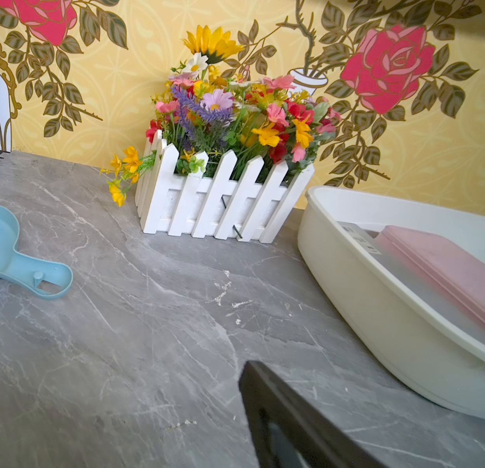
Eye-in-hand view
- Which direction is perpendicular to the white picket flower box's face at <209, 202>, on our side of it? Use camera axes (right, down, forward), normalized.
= [0.41, 0.64, -0.65]
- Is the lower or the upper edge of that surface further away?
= lower
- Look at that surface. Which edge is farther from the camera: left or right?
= right
